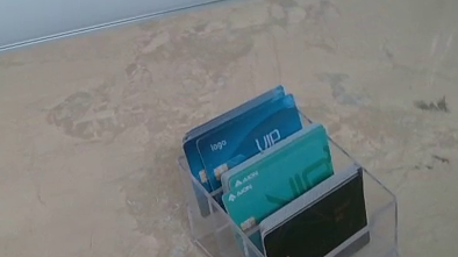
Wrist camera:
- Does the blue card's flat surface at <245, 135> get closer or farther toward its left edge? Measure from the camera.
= closer
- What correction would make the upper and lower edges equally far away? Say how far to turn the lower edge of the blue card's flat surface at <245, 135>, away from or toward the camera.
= turn it away from the camera by 1°
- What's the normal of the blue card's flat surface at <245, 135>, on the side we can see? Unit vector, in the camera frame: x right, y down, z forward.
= x=0.57, y=-0.02, z=-0.82
